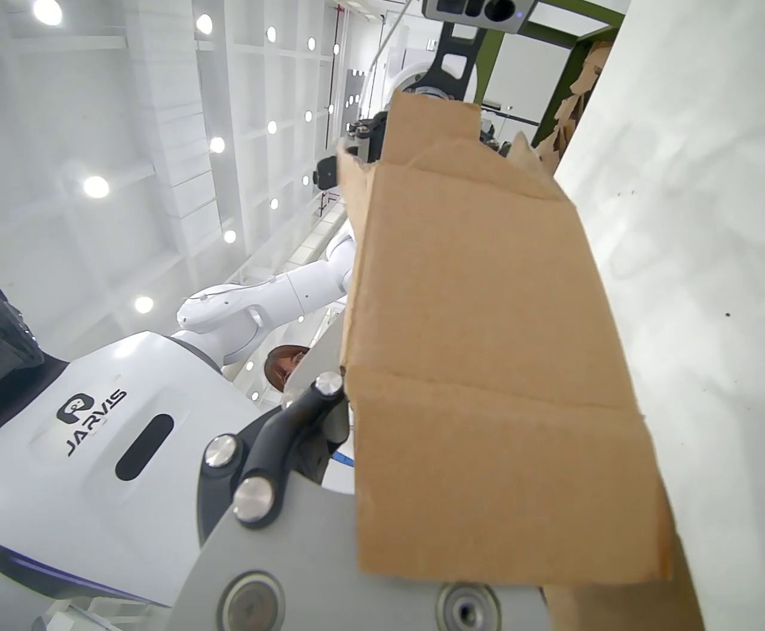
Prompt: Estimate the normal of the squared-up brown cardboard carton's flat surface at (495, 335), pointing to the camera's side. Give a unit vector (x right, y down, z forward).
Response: (0.04, -0.47, -0.88)

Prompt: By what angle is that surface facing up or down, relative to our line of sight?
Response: 26° up.

